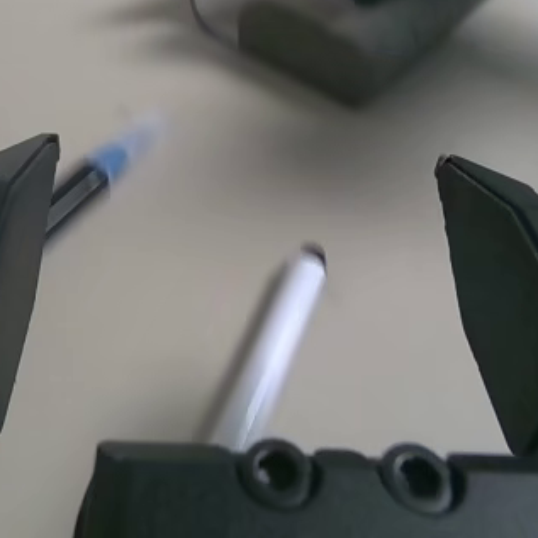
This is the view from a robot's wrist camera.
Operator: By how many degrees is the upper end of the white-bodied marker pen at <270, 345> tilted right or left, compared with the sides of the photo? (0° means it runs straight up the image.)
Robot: 24 degrees right
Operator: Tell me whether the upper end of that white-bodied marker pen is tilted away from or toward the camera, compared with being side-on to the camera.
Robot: away
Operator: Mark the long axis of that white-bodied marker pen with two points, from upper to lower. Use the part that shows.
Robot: <315, 245> and <222, 451>
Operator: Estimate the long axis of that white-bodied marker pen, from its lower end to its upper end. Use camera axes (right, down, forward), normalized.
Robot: [0.37, -0.72, 0.59]
